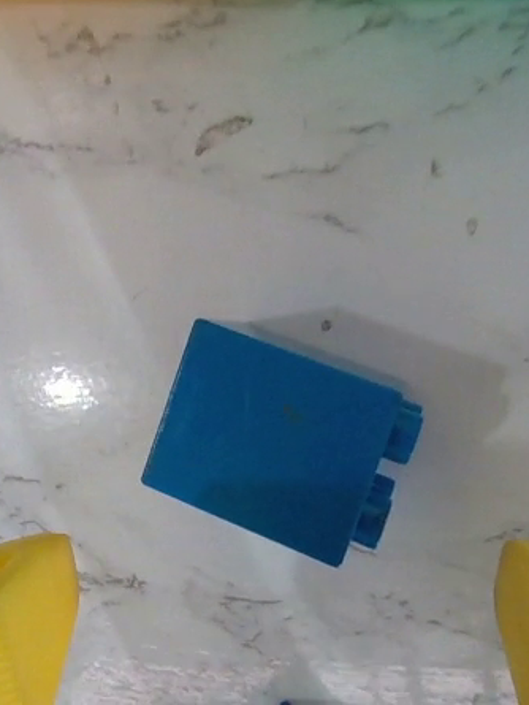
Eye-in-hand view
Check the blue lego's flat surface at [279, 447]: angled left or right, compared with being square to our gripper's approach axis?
left

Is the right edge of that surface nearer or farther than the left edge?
nearer

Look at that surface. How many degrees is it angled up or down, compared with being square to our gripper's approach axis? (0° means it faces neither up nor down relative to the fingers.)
27 deg up

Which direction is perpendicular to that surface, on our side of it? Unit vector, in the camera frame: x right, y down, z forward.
[-0.22, 0.00, -0.98]

